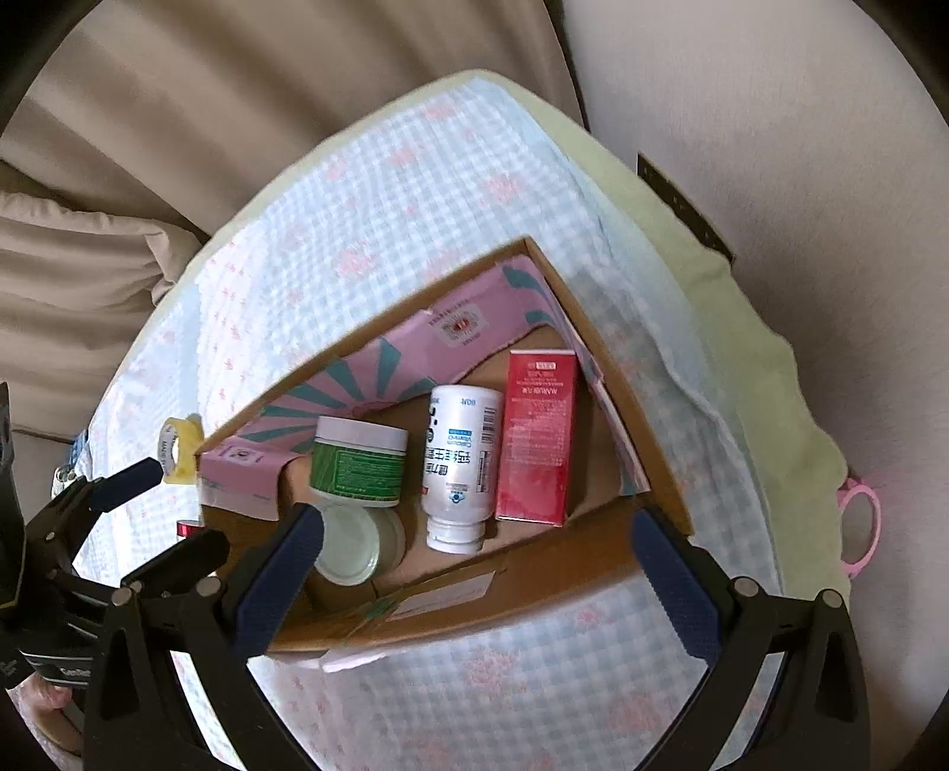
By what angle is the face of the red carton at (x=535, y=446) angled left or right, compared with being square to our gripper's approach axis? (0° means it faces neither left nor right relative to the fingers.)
20 degrees left
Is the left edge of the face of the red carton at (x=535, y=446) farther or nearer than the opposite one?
farther
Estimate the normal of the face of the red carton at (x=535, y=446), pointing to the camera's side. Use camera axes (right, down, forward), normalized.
[-0.30, -0.25, -0.92]
